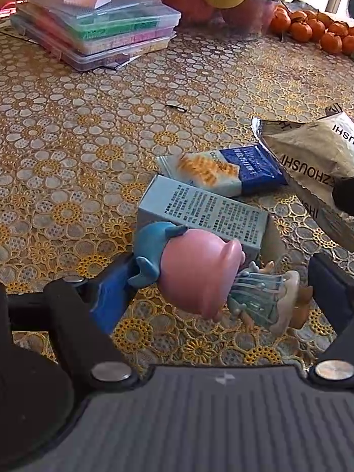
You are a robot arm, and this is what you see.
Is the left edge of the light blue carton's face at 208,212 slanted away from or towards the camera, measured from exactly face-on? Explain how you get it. Normal (right, down, forward): (0.12, -0.62, -0.77)
Result: Towards the camera
